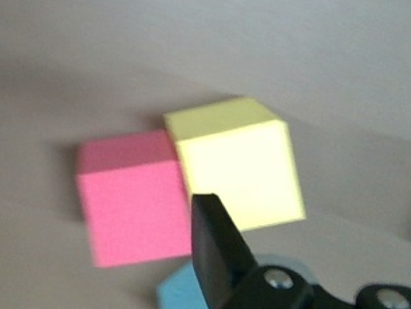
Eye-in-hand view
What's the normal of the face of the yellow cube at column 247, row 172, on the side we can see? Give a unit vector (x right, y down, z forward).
(0.21, 0.33, -0.92)
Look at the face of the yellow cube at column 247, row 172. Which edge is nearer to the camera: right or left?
the left edge
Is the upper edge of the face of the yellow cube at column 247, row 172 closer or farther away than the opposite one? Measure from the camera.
closer
